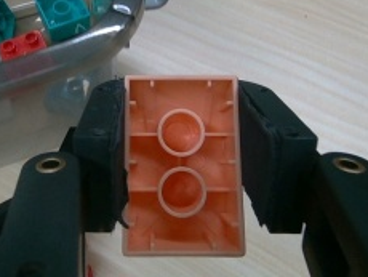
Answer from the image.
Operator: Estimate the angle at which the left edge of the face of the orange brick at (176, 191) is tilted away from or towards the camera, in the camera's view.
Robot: 3 deg towards
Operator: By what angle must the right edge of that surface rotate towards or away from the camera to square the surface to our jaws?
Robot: turn it 2 deg away from the camera
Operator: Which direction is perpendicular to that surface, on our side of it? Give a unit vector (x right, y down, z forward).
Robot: (0.07, -0.03, -1.00)
